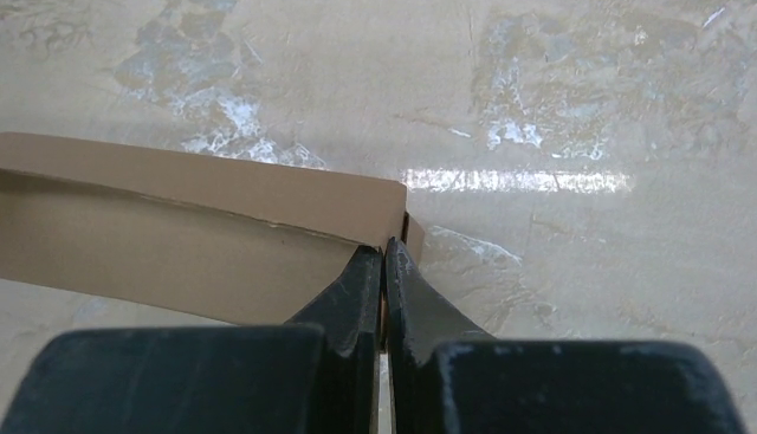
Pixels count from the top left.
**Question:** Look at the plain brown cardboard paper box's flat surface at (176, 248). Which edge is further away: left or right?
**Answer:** The left edge.

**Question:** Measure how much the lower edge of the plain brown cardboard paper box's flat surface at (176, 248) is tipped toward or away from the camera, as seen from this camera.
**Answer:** Away from the camera by 6 degrees.

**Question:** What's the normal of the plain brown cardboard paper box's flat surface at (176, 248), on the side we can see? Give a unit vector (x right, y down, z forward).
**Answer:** x=-0.13, y=0.03, z=-0.99

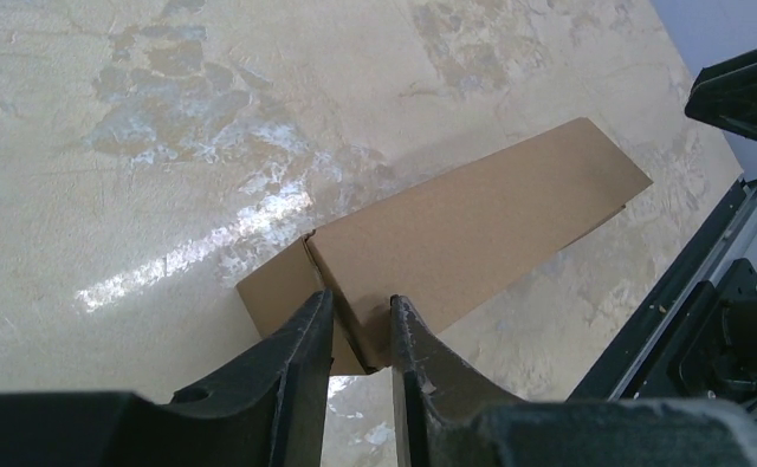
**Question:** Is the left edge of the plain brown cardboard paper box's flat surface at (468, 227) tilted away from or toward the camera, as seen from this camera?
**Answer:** Toward the camera.

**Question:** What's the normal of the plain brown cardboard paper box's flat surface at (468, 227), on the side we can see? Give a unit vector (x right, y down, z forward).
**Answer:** x=0.40, y=-0.39, z=-0.83

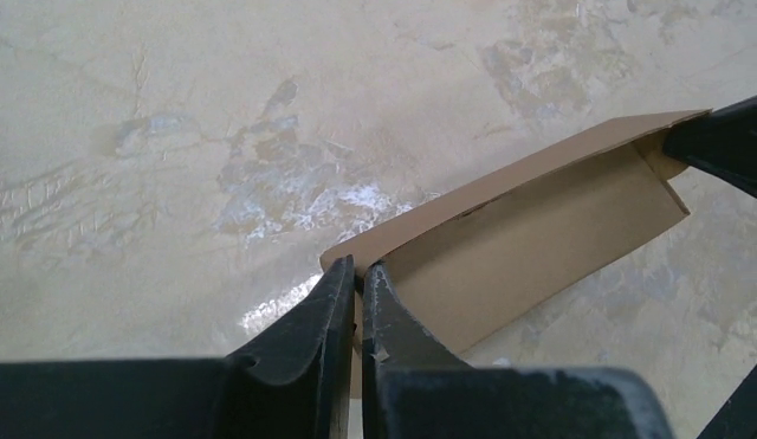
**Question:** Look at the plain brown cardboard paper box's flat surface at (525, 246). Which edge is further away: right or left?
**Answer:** The right edge.

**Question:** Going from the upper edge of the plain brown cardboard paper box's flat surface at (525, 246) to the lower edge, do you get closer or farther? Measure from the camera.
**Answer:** Closer.

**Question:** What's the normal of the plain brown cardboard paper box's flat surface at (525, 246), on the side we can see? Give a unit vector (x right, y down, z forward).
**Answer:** x=0.26, y=-0.26, z=-0.93

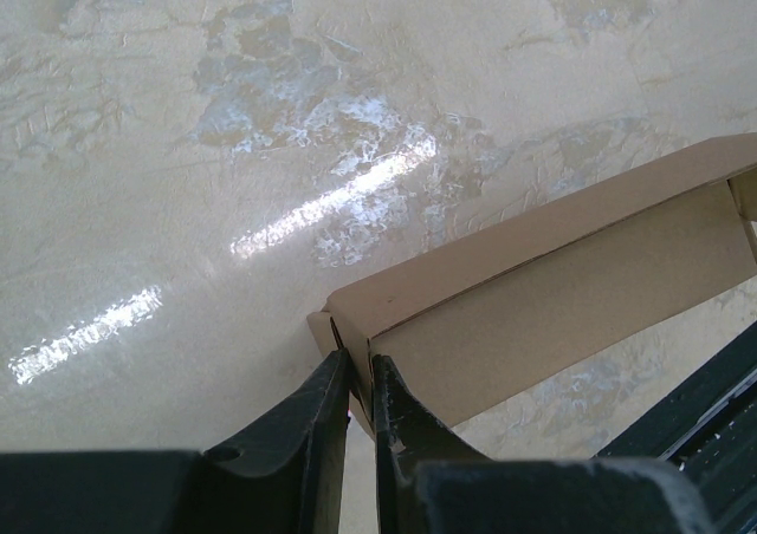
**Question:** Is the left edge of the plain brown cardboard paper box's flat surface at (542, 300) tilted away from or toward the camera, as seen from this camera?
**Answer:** Toward the camera.

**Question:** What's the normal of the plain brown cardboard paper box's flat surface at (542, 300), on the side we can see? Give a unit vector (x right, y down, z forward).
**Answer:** x=0.29, y=0.04, z=-0.95

